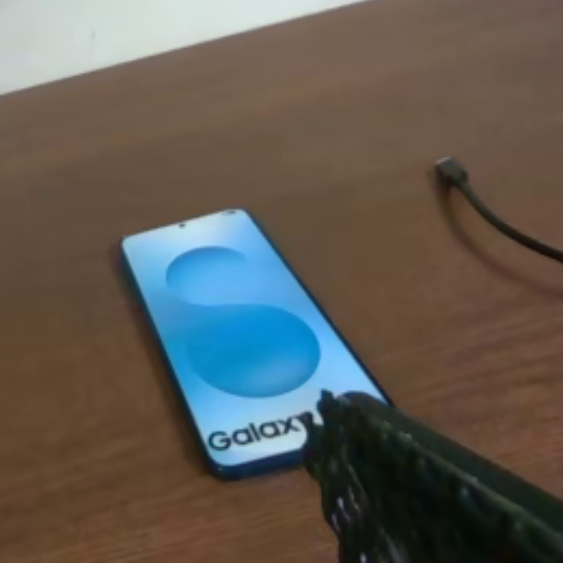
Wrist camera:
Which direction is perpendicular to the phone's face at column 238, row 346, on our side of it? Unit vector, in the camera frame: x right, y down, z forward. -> [-0.01, -0.75, -0.66]
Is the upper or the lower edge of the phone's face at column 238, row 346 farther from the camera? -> Upper
